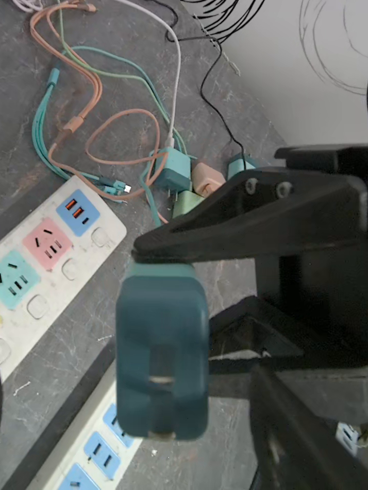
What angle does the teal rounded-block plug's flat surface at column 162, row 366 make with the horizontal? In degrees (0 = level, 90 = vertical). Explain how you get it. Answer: Normal (right, down, forward): x=0.09, y=0.17, z=-0.98
Up: x=0.60, y=-0.22, z=-0.77
Result: 40°
